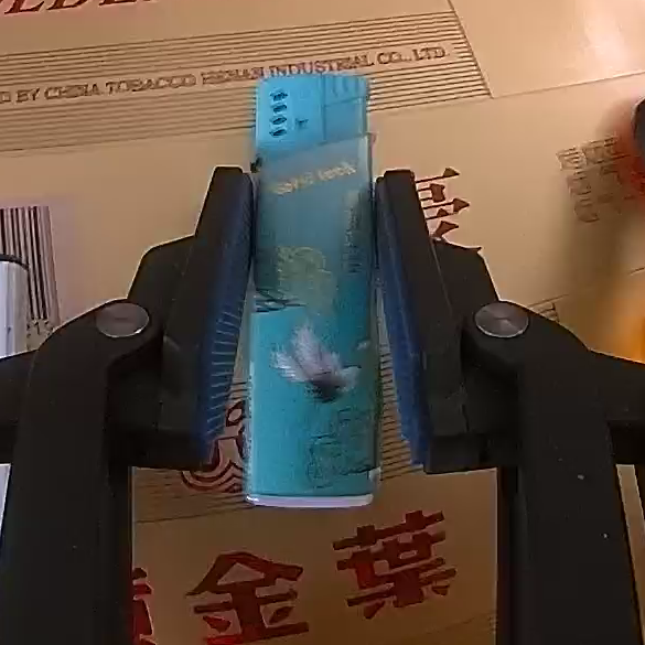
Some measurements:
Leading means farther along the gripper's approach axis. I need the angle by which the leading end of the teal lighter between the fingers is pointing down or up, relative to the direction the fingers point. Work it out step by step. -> Ends: upper (316,73); lower (318,507)
Axis, lower to upper (right, down, forward): (-0.01, -0.99, 0.10)
Fingers: (-0.02, -0.66, 0.75)
Result: Up by 43°
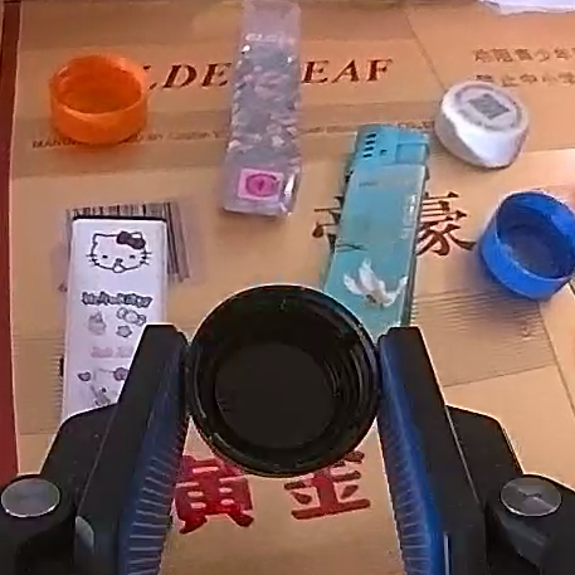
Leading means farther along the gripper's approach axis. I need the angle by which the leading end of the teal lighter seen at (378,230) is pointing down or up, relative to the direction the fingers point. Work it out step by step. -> Ends: upper (391,124); lower (363,336)
Axis, lower to upper (right, down, forward): (0.18, -0.85, 0.50)
Fingers: (-0.01, -0.43, 0.90)
Result: Up by 34°
